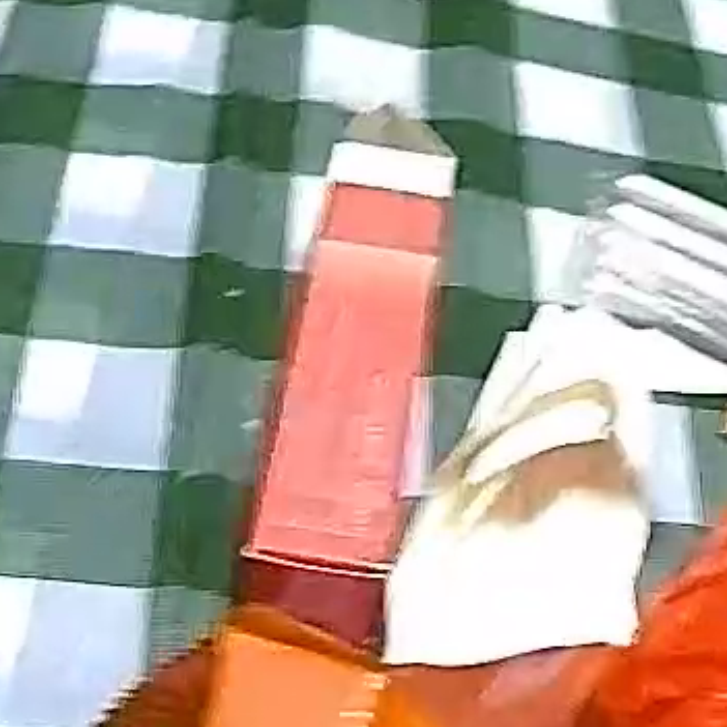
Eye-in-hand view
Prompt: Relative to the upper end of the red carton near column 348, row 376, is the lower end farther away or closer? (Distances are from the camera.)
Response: closer

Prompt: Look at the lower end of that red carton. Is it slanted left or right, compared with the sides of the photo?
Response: left

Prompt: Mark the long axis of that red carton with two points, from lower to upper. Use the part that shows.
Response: column 297, row 639 and column 403, row 114

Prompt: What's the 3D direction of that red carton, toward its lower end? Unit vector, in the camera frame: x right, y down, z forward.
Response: (-0.15, 0.78, -0.61)

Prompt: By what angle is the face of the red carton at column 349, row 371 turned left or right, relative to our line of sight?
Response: 7° right

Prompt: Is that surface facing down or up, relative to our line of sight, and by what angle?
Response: 37° up

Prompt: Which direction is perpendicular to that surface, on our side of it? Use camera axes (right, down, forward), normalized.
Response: (0.10, -0.61, -0.79)

